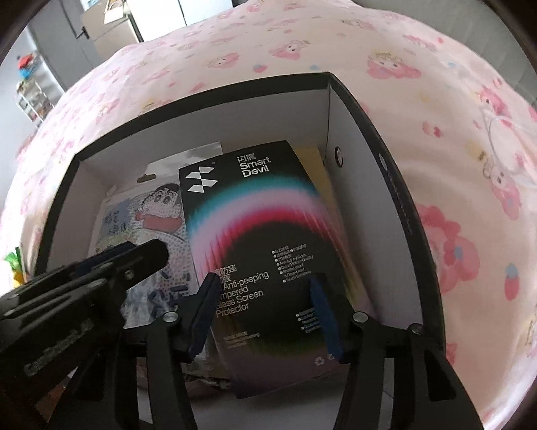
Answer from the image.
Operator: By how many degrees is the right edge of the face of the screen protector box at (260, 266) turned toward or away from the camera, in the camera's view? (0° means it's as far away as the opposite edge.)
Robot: Toward the camera by 3 degrees
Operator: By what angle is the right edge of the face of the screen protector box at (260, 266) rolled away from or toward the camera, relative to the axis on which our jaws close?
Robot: Toward the camera by 2 degrees
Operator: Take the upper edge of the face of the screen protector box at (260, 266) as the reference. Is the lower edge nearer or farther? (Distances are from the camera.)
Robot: Nearer
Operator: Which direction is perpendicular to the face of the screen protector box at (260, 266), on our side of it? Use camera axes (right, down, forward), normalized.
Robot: x=-0.01, y=-0.47, z=-0.88
